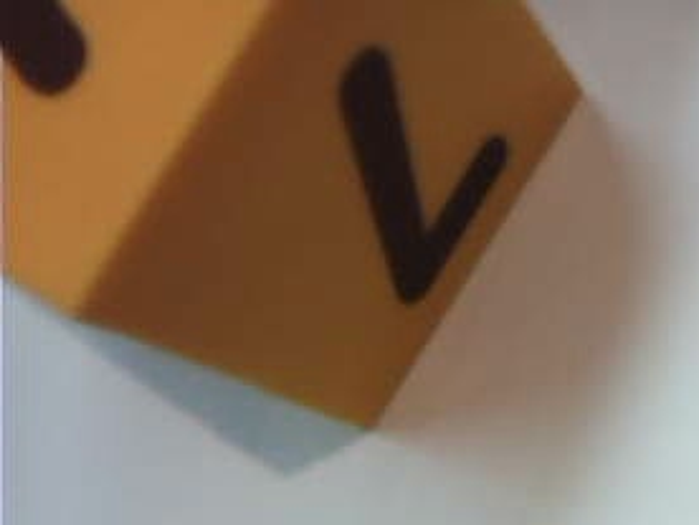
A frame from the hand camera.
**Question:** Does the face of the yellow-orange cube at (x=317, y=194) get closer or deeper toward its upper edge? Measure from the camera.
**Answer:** closer

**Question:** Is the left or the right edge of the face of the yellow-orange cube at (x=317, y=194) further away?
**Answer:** right

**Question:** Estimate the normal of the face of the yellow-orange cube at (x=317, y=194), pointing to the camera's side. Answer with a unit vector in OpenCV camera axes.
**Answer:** (0.71, 0.45, -0.54)

